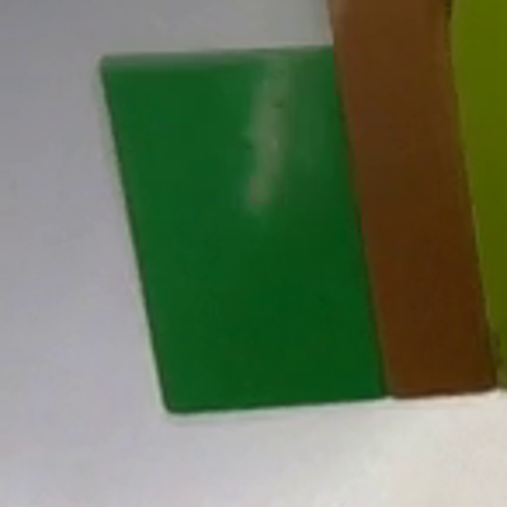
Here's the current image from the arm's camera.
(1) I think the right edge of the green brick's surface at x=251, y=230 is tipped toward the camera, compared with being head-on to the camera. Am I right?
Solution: yes
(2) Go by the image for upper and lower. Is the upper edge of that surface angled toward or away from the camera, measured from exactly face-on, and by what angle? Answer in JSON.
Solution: {"direction": "toward", "degrees": 10}
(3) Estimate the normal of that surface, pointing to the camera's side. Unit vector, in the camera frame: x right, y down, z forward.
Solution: (-0.44, 0.17, -0.88)
